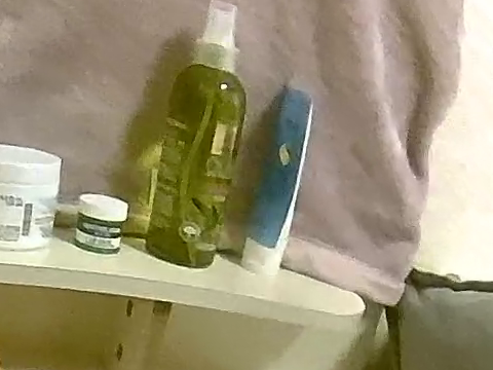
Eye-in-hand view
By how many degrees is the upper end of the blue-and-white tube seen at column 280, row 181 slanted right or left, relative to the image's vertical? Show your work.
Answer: Ends: upper column 299, row 89; lower column 257, row 272
Result: 13 deg right
